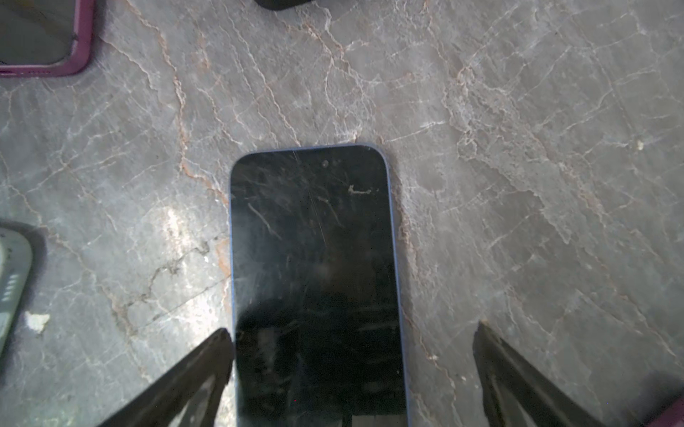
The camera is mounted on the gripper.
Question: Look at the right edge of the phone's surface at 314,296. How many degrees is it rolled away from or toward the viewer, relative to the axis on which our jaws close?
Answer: away by 1 degree

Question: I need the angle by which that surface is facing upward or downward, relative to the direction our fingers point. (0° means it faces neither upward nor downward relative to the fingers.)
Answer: up by 33 degrees

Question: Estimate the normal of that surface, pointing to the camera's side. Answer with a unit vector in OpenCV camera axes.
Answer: (0.00, -0.08, -1.00)

